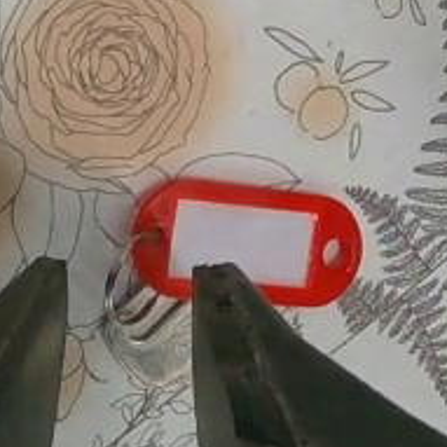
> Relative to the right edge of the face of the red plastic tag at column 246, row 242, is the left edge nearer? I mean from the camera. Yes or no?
Yes.
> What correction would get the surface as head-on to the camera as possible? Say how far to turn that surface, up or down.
Turn it up by 17°.
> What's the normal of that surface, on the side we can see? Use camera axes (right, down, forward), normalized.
[0.42, 0.24, -0.87]
